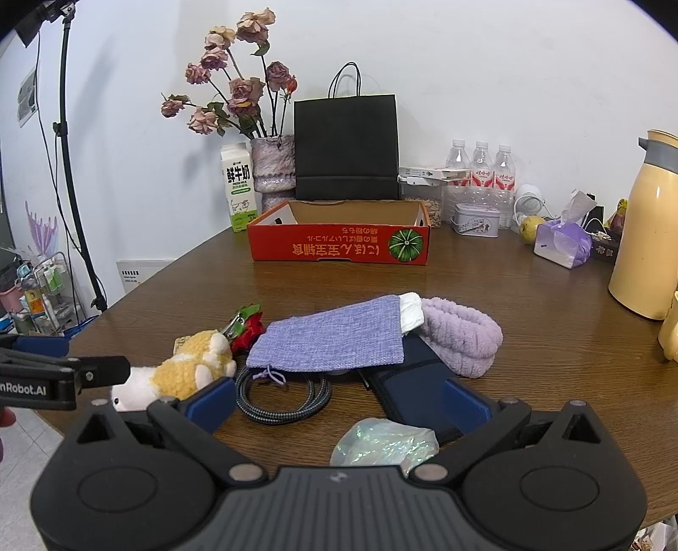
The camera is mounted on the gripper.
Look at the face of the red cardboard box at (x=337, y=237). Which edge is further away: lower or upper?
The lower edge.

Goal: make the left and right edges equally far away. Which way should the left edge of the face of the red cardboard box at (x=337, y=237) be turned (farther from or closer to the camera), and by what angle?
Turn it 11° closer to the camera.

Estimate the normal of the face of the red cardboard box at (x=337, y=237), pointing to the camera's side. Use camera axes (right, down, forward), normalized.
(-0.18, 0.45, -0.87)

